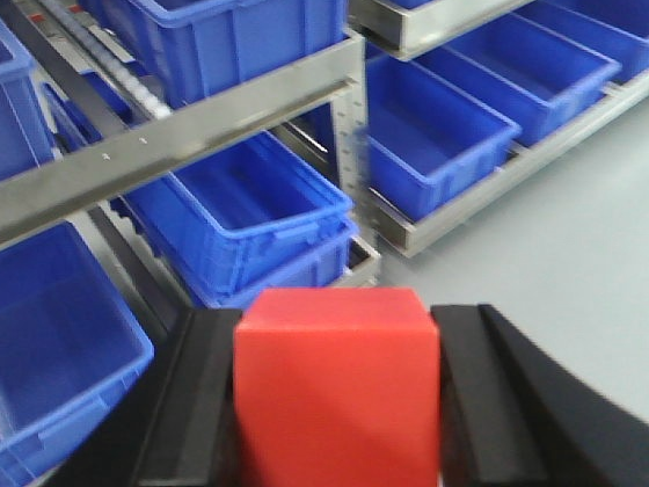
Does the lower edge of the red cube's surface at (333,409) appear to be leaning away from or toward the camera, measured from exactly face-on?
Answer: Away from the camera
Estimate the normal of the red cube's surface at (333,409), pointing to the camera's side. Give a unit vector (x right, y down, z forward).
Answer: [-0.01, 0.27, -0.96]
